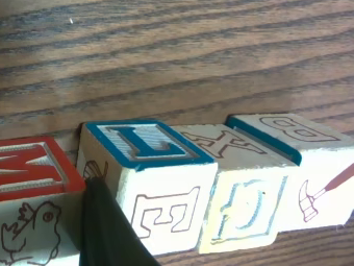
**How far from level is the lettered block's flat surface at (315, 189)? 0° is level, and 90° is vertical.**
2°

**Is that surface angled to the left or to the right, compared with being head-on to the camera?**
Right

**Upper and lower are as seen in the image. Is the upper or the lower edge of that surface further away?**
Lower

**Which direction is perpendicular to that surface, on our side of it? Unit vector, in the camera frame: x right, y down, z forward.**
x=0.59, y=0.39, z=-0.71

